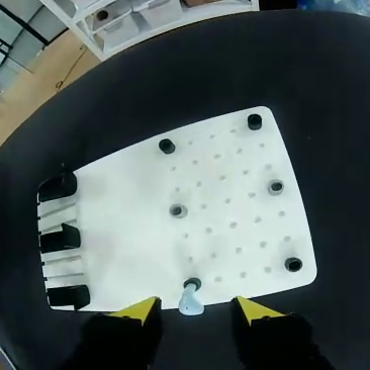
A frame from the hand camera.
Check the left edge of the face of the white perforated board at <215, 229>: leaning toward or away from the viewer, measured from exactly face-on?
away

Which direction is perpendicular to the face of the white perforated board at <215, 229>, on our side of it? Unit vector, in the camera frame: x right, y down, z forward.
x=-0.29, y=-0.25, z=-0.92

